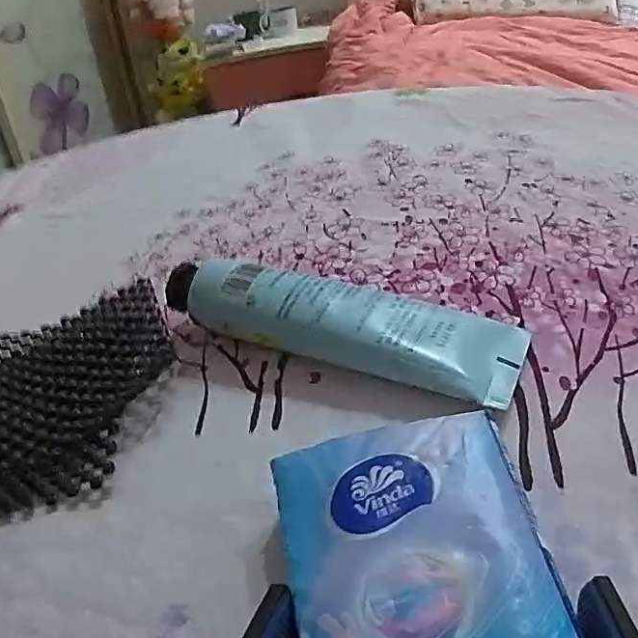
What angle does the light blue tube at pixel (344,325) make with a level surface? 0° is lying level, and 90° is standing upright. 4 deg.
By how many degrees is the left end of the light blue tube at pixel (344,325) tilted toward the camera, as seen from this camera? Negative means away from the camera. -25
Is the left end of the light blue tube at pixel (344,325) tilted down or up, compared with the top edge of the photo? Up.
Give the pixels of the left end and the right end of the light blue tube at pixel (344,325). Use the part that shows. (168,281) and (520,375)
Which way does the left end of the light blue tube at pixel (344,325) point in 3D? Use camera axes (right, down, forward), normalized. (-0.87, -0.24, 0.43)
